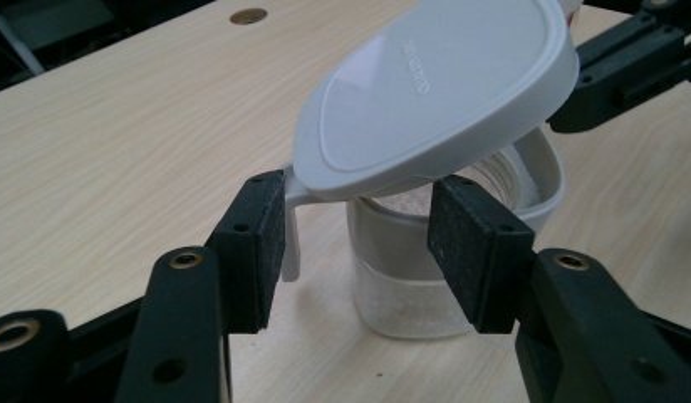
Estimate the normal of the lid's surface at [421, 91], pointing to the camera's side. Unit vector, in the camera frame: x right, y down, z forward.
[-0.51, -0.56, -0.65]
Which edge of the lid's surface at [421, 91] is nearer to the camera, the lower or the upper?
The lower edge.
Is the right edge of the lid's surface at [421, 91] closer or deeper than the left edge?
Closer.
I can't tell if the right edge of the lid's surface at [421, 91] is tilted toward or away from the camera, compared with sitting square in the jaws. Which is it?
Toward the camera.
